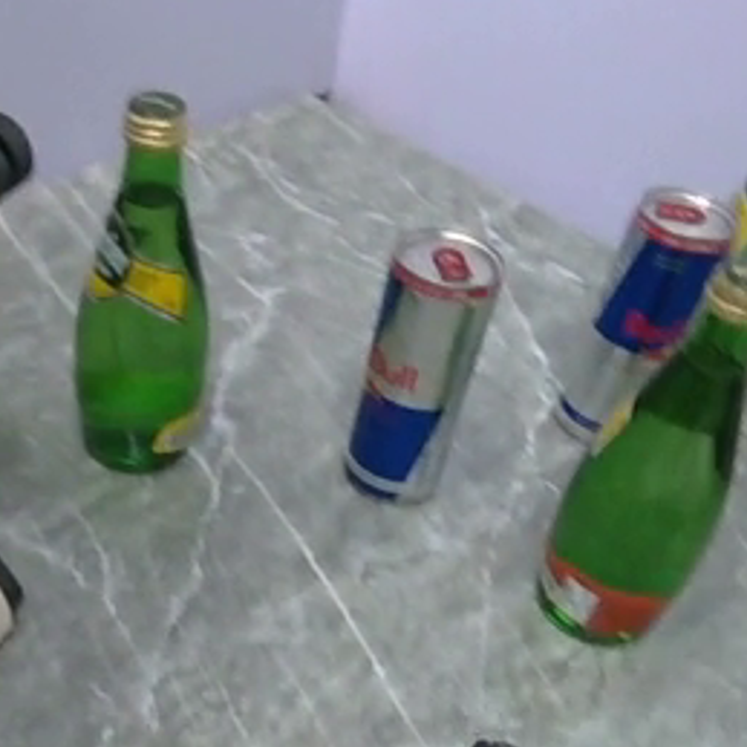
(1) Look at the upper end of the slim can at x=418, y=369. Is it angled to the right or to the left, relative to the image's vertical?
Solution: right
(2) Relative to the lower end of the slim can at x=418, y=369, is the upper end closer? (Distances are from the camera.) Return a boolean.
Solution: true
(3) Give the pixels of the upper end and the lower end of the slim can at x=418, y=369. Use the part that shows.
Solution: x=452, y=231 and x=385, y=499
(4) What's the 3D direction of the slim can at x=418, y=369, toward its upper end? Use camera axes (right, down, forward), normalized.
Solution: x=0.17, y=-0.83, z=-0.54
